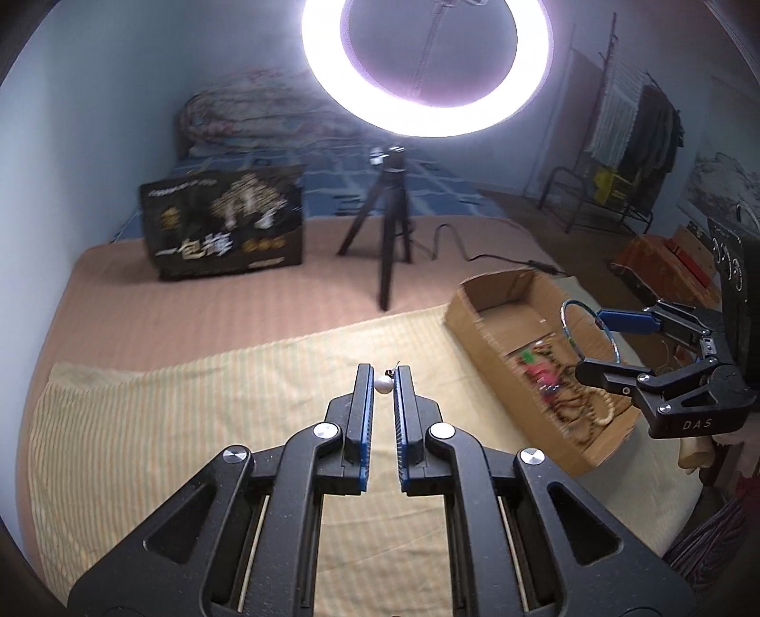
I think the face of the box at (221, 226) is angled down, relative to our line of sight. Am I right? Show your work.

Normal (right, down, forward): [0.35, 0.54, -0.77]
Result: yes

